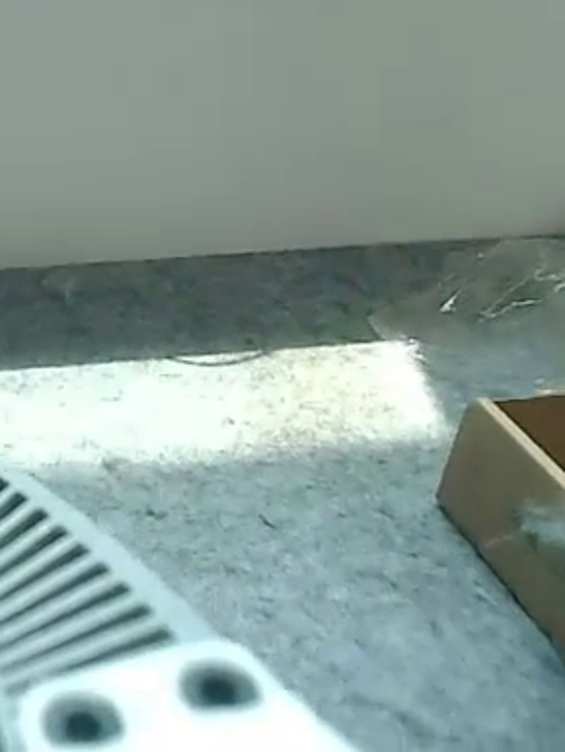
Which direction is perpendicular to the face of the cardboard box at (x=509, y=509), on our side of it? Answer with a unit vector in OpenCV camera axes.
x=-0.91, y=0.09, z=-0.41
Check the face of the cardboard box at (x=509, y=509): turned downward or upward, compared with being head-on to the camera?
down
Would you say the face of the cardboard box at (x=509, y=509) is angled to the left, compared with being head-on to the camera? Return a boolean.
true
